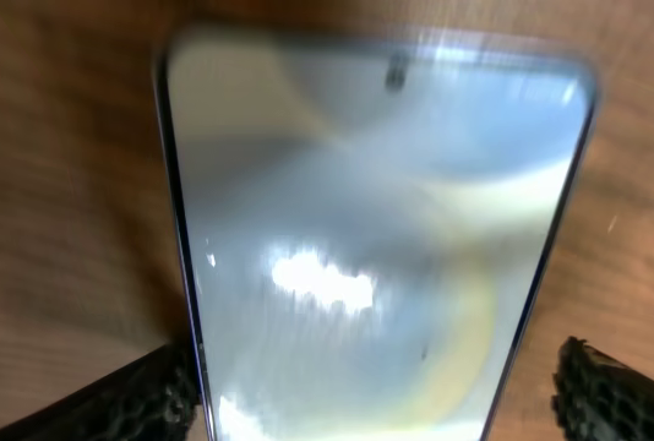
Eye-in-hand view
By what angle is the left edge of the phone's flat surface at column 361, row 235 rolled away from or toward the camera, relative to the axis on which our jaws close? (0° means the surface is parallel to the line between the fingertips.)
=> 8 degrees toward
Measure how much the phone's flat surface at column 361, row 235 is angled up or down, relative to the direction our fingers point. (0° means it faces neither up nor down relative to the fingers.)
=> 1 degree down
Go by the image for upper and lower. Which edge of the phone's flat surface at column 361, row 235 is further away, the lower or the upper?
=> Lower
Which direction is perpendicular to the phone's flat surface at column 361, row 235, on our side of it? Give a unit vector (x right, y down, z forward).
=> [0.01, 0.44, -0.90]
